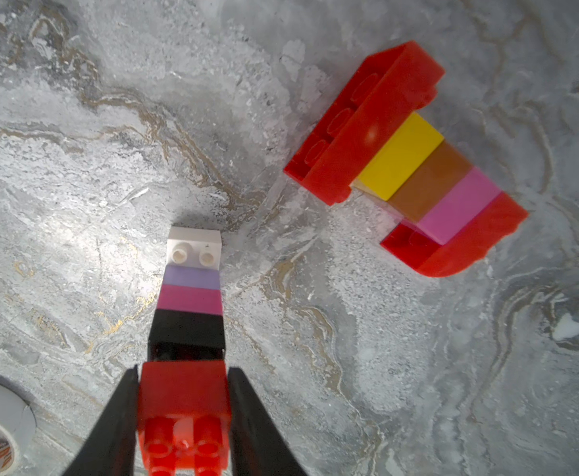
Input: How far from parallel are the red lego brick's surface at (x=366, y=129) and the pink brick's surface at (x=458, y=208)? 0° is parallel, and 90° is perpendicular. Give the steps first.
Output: Normal (right, down, forward): x=0.27, y=0.39, z=-0.88
Other normal: x=0.29, y=0.40, z=-0.87
Result: 1°
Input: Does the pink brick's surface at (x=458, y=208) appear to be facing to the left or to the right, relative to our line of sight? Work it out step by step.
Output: Normal (right, down, forward): x=0.29, y=0.40, z=-0.87
Result: to the right
